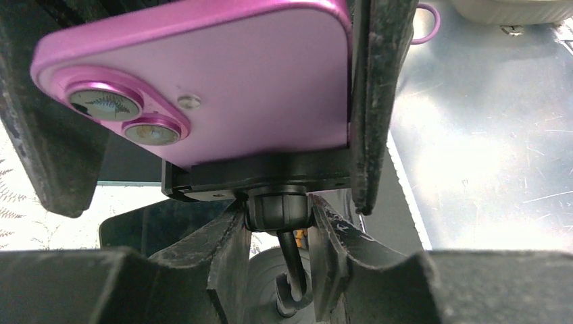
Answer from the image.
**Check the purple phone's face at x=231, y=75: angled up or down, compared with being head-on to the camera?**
down

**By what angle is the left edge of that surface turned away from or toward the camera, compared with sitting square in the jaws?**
toward by 4°

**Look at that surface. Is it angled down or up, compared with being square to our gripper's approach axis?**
down

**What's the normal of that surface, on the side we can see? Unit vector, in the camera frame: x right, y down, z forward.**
[0.07, 0.92, -0.39]

